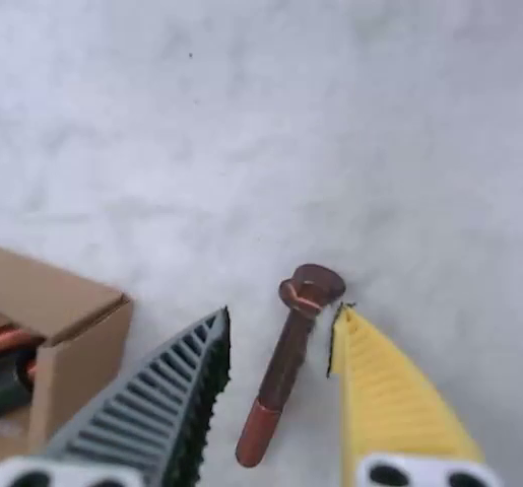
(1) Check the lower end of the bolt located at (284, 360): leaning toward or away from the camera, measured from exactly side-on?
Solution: away from the camera
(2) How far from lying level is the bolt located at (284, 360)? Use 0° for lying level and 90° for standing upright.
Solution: 0 deg
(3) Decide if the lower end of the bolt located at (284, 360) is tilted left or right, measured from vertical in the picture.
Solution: left
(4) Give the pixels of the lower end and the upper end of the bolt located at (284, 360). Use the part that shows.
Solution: (245, 467) and (319, 265)
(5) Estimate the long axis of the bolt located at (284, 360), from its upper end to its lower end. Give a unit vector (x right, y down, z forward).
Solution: (-0.30, 0.92, 0.27)
